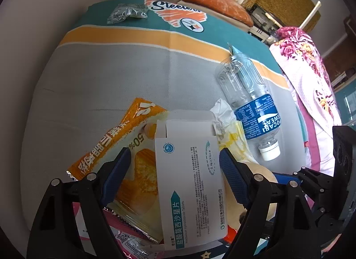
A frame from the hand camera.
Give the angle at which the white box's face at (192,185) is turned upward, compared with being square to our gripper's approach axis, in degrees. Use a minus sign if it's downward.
40
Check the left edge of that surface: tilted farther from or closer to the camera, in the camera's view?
Closer
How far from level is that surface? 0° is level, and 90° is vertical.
6°
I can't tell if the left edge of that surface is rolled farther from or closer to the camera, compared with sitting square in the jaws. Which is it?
Closer
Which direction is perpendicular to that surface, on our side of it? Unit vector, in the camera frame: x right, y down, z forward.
[0.22, -0.31, -0.92]
